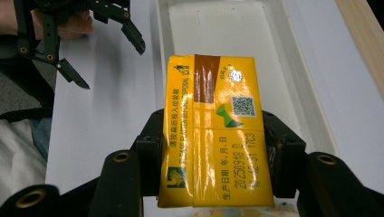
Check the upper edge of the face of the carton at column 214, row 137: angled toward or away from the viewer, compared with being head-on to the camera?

Away

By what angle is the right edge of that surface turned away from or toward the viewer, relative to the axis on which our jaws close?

0 degrees

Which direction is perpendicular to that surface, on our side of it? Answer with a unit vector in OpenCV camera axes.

[0.00, -0.33, -0.95]

